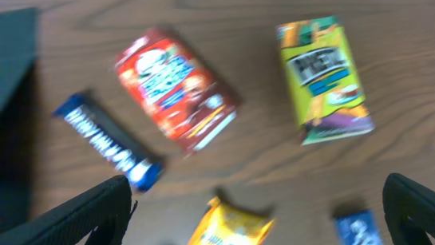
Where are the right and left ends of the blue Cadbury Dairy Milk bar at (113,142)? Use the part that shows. (155,182) and (67,99)
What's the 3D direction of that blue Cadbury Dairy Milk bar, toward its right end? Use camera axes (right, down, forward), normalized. x=0.75, y=0.63, z=-0.22
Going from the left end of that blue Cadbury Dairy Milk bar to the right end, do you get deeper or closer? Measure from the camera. closer
